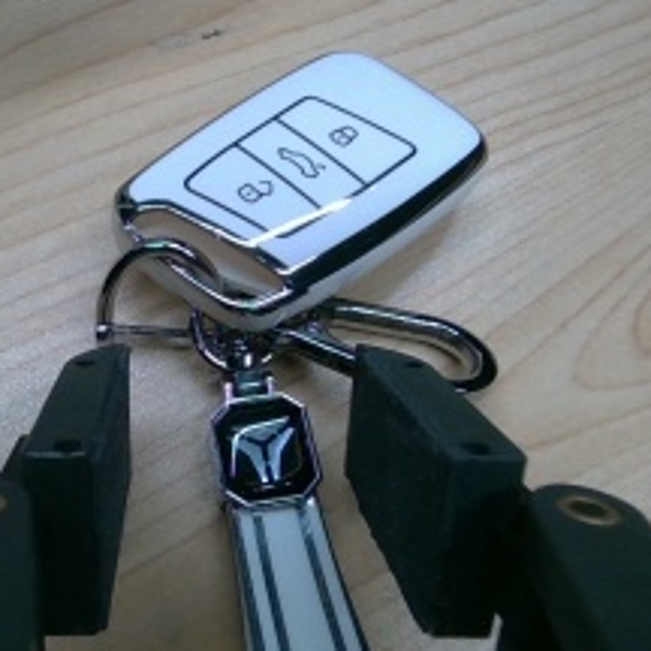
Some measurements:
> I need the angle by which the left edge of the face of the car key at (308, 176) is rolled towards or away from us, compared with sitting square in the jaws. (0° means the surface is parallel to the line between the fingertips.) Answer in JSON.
{"direction": "towards", "degrees": 4}
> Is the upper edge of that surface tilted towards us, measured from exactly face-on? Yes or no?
no
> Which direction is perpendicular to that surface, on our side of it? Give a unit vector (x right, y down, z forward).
x=0.26, y=-0.47, z=-0.84
